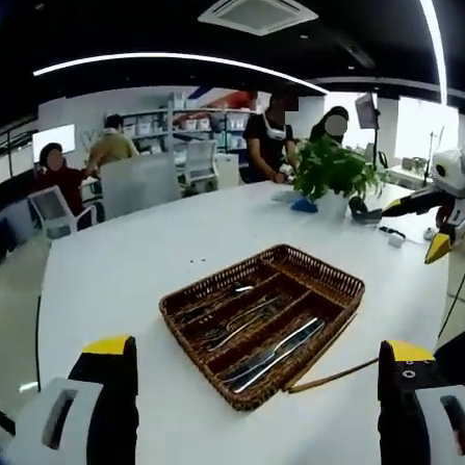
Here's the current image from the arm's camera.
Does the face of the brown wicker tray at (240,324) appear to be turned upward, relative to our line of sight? yes
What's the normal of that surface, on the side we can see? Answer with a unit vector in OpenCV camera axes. [-0.04, -0.89, -0.46]
